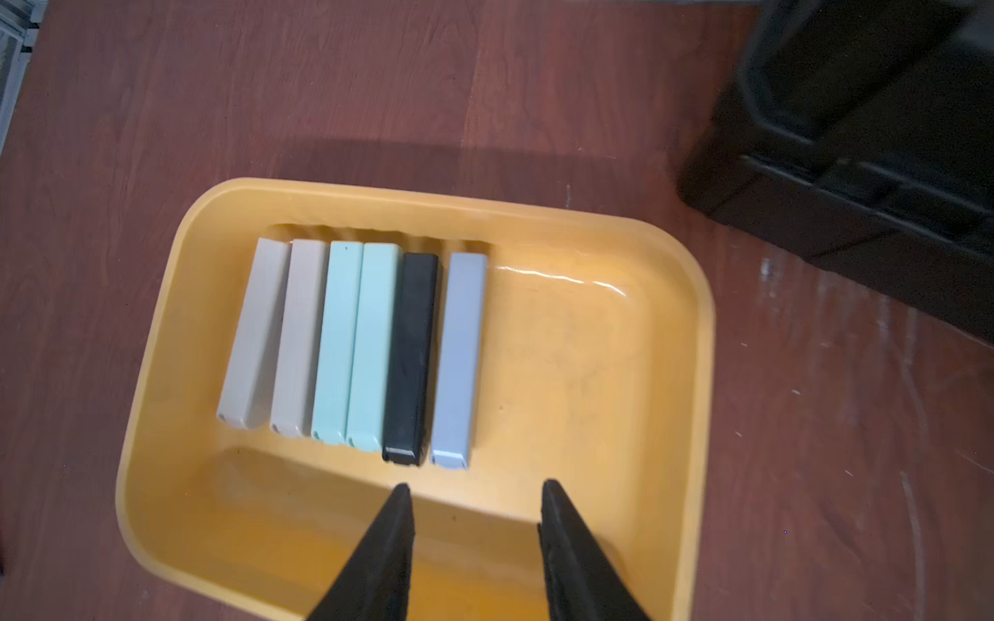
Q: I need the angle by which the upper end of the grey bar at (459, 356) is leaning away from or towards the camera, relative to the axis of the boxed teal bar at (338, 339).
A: towards by 1°
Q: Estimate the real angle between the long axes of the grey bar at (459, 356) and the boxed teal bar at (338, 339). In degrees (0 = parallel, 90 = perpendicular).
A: 1°
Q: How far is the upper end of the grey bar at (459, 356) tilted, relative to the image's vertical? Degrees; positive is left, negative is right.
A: -5
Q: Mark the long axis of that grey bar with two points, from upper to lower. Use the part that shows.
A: (468, 253) and (448, 468)
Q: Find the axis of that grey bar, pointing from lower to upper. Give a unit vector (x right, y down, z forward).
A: (0.09, -0.99, 0.09)
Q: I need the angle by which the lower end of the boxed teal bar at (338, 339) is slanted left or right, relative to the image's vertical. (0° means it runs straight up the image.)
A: left by 6°
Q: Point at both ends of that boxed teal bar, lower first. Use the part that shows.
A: (326, 444) and (349, 240)
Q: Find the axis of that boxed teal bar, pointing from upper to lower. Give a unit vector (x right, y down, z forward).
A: (-0.07, 0.99, -0.10)
